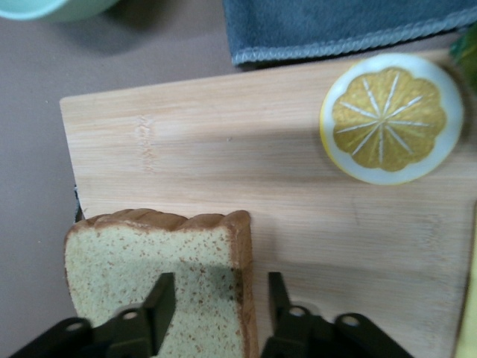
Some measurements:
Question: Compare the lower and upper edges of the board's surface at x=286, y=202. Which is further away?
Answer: lower

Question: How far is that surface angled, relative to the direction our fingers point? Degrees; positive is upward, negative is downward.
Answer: -7

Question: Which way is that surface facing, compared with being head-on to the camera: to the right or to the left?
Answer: left

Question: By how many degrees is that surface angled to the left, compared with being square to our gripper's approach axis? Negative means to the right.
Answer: 21

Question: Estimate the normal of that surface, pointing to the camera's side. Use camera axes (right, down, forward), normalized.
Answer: [-0.35, 0.23, -0.91]

